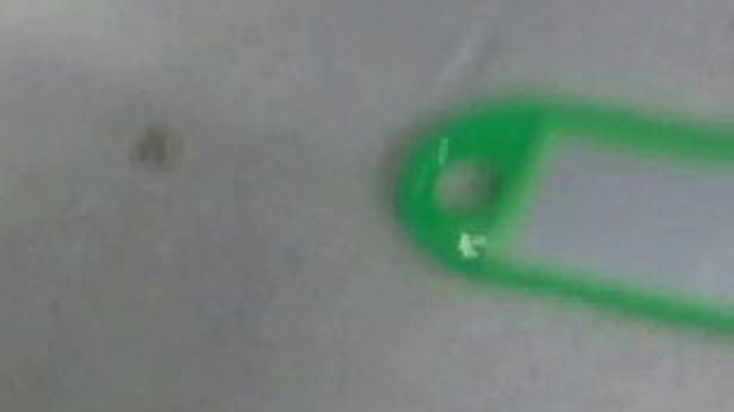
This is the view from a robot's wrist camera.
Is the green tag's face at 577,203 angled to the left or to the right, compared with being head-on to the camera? Right.
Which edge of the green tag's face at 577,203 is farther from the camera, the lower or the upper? Lower.
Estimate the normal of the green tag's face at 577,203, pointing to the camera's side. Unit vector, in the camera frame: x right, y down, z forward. x=0.14, y=0.43, z=-0.89
